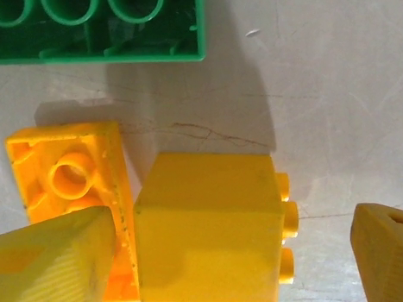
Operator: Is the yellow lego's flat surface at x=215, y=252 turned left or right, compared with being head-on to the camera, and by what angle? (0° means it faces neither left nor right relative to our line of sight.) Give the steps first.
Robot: Normal (right, down, forward): [-0.09, 0.40, -0.91]
Result: 4° left
